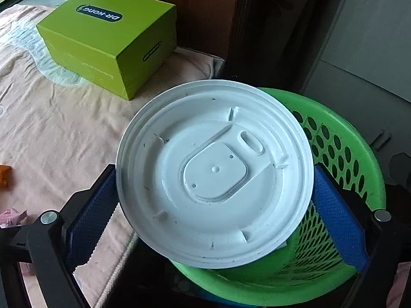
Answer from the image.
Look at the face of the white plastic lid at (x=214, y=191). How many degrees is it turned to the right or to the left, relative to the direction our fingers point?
5 degrees left
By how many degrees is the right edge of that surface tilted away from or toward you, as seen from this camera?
3 degrees toward
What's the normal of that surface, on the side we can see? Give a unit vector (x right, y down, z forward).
x=-0.08, y=-0.29, z=-0.95
